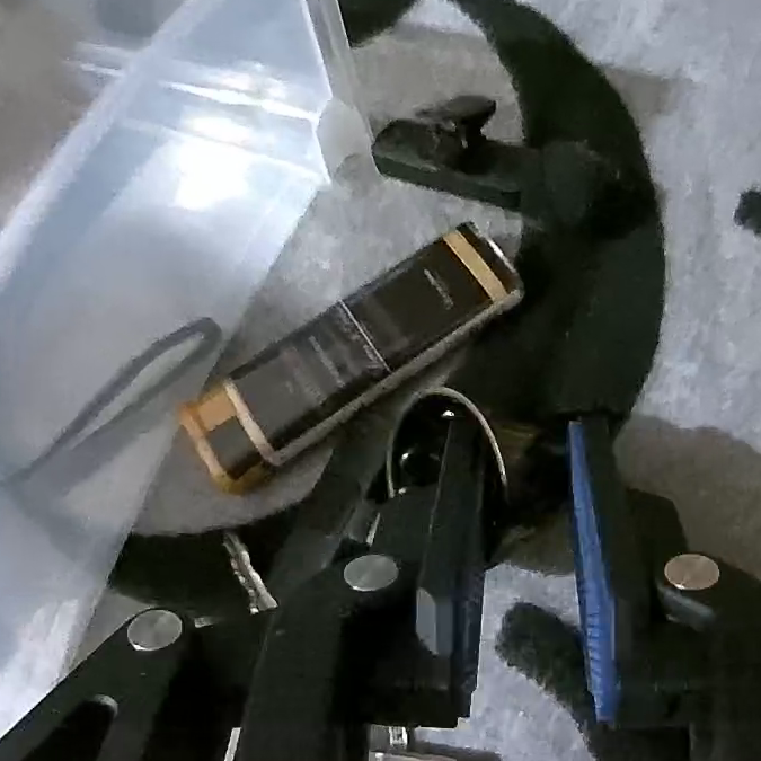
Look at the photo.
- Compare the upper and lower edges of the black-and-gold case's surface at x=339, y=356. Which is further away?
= the upper edge
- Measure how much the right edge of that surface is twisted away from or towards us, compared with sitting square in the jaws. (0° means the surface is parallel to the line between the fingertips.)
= 0 degrees
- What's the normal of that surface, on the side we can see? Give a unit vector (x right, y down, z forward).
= x=-0.18, y=-0.30, z=-0.94
